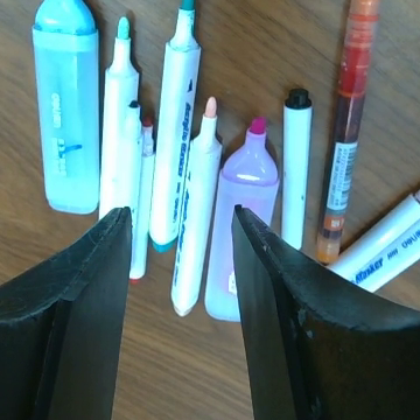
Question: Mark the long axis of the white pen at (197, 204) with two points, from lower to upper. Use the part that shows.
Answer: (181, 315) and (213, 97)

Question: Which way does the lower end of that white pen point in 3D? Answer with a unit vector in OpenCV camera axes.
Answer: [-0.13, 0.82, 0.56]

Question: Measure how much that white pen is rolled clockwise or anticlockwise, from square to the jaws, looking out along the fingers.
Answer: 7 degrees clockwise.

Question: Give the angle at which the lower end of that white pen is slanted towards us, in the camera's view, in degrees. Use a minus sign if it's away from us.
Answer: -36

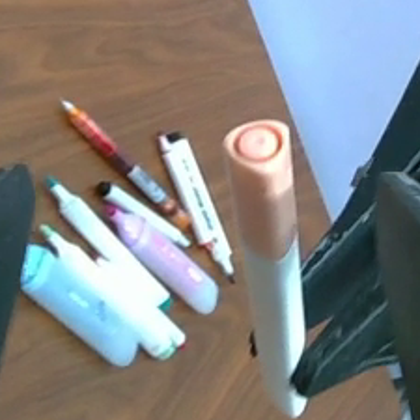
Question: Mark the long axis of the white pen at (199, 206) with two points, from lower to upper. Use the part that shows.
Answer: (233, 281) and (167, 132)

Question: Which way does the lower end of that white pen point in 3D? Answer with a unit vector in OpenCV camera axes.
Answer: [0.40, 0.90, 0.18]

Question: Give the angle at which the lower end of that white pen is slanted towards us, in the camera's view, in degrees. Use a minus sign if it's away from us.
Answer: -10

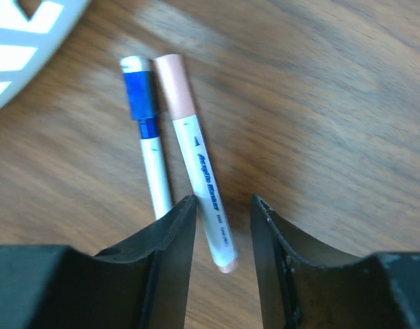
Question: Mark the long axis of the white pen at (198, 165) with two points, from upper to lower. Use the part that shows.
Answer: (165, 55) and (231, 271)

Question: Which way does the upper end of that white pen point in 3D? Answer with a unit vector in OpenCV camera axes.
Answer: [-0.27, -0.93, -0.24]

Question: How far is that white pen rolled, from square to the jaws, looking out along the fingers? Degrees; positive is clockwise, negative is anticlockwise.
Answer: -18

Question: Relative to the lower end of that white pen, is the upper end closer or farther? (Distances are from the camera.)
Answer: Closer.

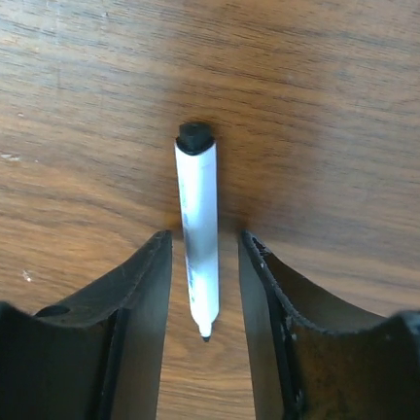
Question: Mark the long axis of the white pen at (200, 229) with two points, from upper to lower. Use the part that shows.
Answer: (193, 122) and (207, 340)

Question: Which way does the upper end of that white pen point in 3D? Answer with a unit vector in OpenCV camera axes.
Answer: [-0.03, -0.80, -0.60]

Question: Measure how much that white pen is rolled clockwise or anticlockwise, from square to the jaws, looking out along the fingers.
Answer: 2 degrees anticlockwise.

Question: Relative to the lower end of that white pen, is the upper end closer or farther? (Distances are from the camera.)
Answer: Closer.

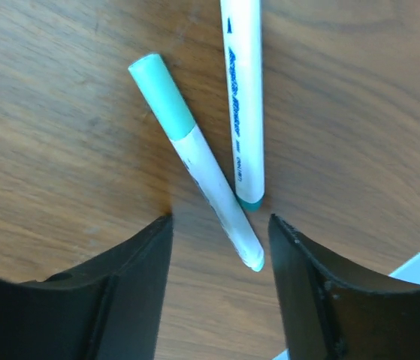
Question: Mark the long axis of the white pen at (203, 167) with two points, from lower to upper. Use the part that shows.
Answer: (261, 269) and (142, 57)

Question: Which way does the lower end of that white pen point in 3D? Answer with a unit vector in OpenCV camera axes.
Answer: [0.41, 0.74, 0.54]

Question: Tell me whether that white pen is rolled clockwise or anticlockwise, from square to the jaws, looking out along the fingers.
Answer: Anticlockwise.

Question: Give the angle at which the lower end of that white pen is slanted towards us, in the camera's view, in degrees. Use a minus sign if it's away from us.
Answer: -35

